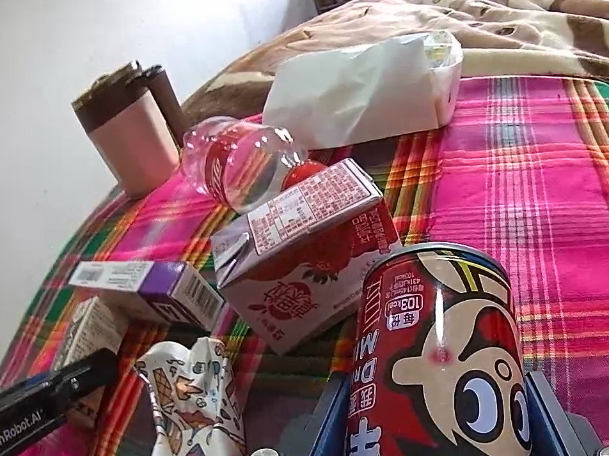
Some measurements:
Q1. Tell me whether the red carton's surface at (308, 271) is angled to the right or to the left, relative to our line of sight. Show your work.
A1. Normal (right, down, forward): [0.26, 0.49, -0.83]
Result: to the right

